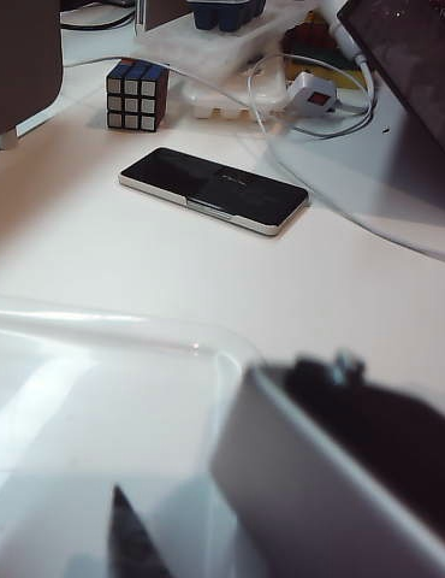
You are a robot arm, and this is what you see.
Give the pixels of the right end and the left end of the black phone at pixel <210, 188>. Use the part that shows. <302, 217> and <123, 160>
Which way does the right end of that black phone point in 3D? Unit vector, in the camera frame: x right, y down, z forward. x=0.89, y=0.37, z=-0.25
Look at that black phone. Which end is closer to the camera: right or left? Right
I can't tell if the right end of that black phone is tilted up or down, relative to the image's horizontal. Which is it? Down
